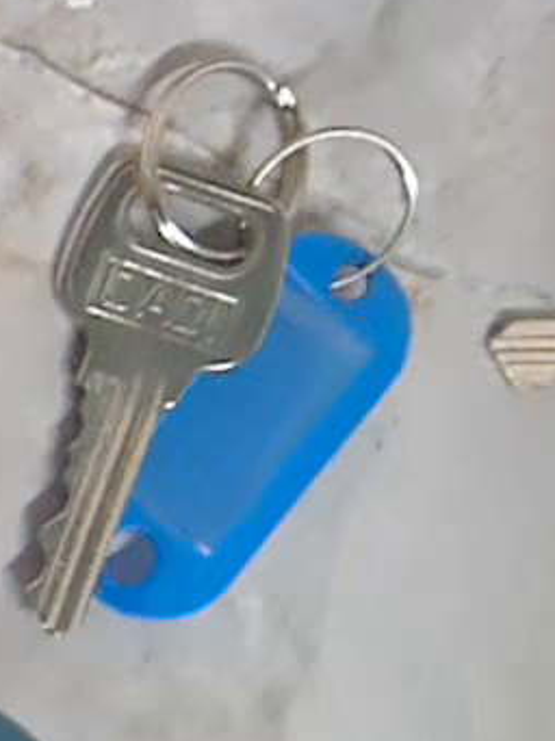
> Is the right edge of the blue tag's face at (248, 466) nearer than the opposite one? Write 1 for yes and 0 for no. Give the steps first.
Normal (right, down, forward): x=0.40, y=-0.06, z=-0.91
Result: 0
